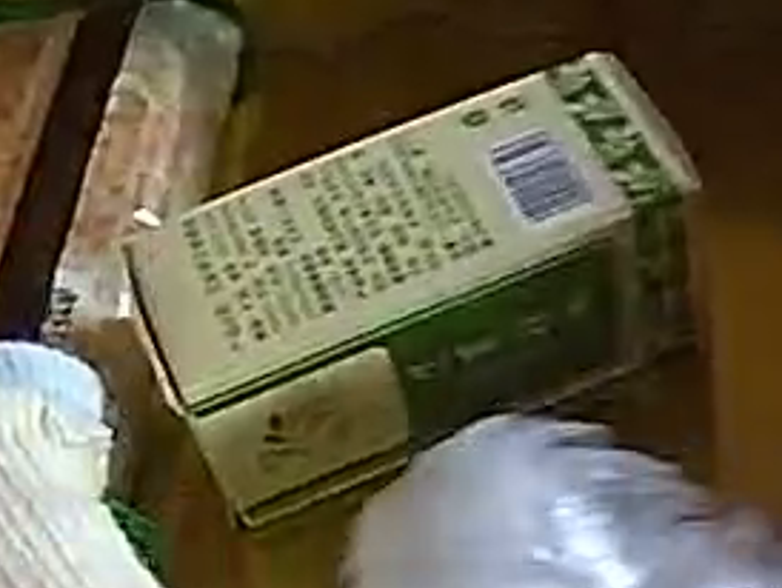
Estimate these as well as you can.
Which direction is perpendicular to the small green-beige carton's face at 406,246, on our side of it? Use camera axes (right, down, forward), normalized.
(-0.18, -0.62, -0.77)

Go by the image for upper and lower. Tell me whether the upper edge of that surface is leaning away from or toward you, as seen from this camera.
Away.

